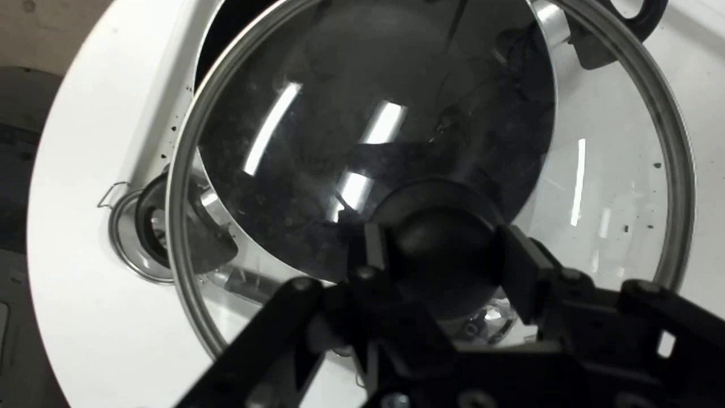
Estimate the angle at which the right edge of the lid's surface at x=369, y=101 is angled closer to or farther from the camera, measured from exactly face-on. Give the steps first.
Normal (right, down, forward): (-0.04, 0.13, -0.99)
Result: 1° closer to the camera
